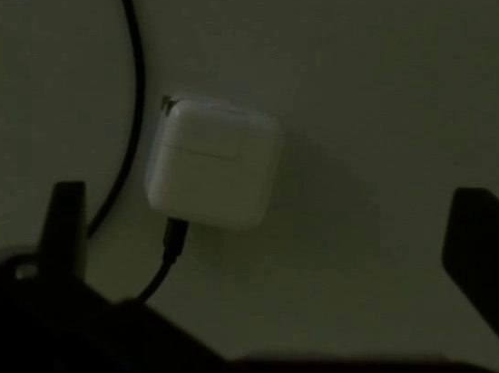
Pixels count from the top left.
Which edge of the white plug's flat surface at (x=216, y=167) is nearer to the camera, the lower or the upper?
Upper.
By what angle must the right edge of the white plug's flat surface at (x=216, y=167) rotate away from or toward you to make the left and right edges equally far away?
Turn it 12° toward me.
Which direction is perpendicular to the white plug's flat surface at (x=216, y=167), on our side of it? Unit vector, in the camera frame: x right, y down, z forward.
(0.25, 0.31, -0.92)
